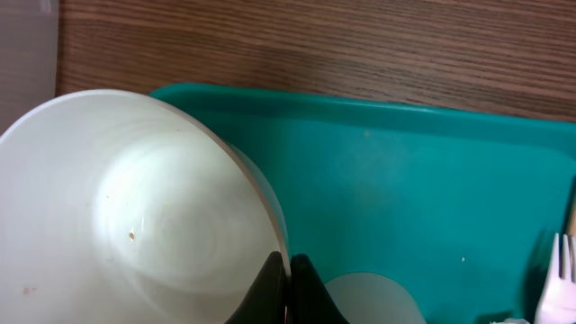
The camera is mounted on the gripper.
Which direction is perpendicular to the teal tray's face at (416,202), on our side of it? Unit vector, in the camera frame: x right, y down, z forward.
(-0.07, 0.06, -1.00)
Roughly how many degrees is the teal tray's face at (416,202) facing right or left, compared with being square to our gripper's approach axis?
4 degrees left
